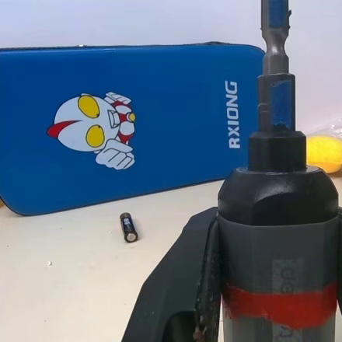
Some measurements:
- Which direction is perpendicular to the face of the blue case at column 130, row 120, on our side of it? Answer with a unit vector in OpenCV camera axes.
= (0.21, 0.27, -0.94)
